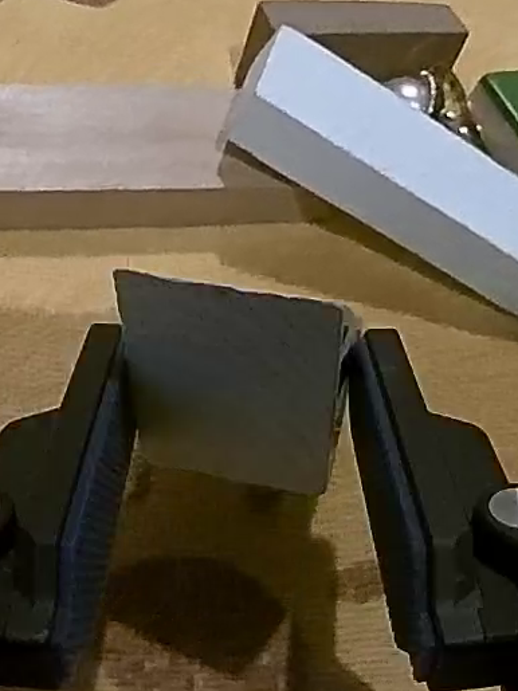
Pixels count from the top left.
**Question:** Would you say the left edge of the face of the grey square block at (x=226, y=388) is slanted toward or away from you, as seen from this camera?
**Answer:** Away.

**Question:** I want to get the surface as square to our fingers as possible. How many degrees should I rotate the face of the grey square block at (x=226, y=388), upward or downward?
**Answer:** Turn it 9 degrees up.

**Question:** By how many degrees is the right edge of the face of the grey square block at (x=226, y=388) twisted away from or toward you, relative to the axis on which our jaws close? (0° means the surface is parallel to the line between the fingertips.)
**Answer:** 8 degrees toward.

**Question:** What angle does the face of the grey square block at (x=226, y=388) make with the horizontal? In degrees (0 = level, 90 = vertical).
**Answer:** 72 degrees.

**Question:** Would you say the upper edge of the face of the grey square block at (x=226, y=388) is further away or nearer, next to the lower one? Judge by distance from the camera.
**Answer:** Nearer.

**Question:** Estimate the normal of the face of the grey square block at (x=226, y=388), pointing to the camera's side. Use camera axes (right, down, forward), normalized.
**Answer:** [-0.11, 0.62, -0.78]

